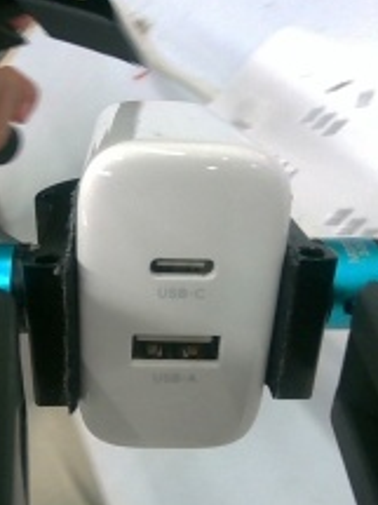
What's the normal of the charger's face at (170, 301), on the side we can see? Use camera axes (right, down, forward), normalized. [0.10, 0.37, -0.92]
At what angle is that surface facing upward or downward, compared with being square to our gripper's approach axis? 3° down
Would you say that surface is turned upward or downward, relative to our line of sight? Down
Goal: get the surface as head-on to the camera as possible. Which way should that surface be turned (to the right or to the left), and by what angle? Turn it 4° left
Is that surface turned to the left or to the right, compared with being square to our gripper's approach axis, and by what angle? 2° left
